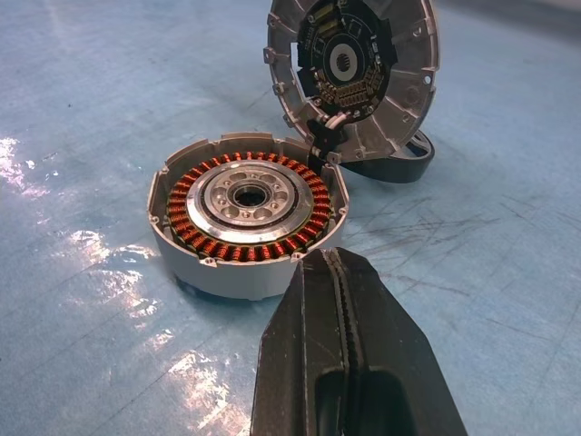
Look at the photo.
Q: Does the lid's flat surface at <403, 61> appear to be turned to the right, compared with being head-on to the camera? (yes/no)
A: no
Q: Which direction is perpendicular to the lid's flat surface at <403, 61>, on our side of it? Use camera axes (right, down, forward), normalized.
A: (-0.76, 0.37, -0.53)
